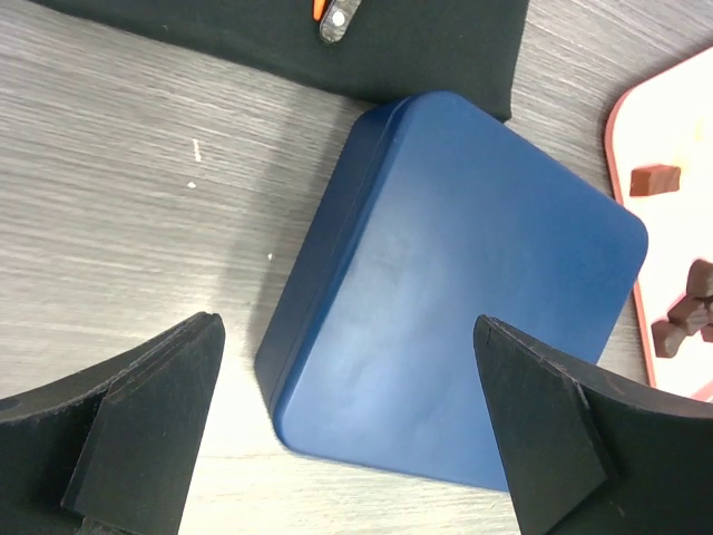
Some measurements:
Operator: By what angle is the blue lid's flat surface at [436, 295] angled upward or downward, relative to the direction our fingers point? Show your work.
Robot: Normal (right, down, forward): (0.35, 0.20, -0.92)
Fingers: (-0.01, -0.77, 0.64)
Result: 38° upward
